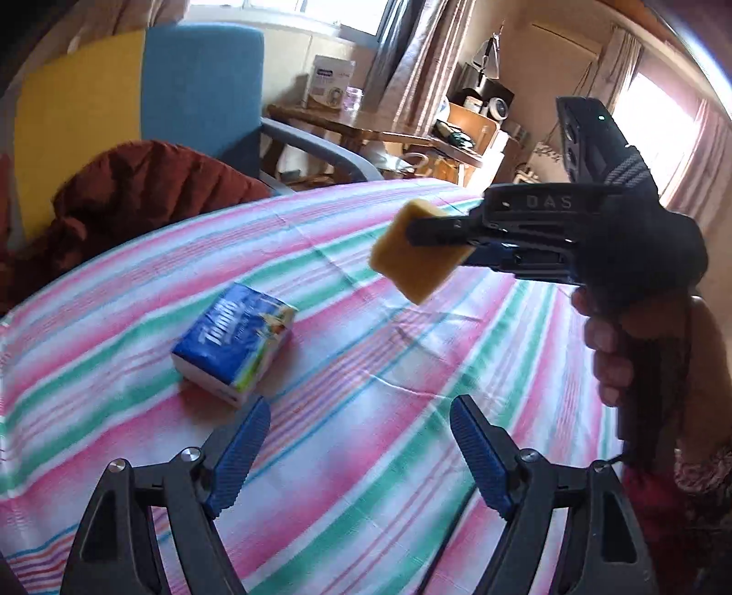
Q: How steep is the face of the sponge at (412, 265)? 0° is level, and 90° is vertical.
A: 83 degrees
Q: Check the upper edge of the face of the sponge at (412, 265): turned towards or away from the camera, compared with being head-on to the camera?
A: Towards the camera
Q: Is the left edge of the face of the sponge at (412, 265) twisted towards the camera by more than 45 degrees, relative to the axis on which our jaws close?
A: No
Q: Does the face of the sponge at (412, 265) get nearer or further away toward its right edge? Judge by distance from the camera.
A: Nearer
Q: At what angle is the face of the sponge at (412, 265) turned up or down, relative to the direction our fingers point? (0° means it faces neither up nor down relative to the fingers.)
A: 13 degrees down
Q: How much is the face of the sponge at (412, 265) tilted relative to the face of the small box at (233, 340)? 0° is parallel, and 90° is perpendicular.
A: 84 degrees
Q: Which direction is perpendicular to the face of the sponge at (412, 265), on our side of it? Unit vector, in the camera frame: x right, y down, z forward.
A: [-0.53, 0.34, -0.78]
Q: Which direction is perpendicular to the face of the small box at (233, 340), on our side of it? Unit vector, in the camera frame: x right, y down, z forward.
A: [0.33, -0.69, -0.65]
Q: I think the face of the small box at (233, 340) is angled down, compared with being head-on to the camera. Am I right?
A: No
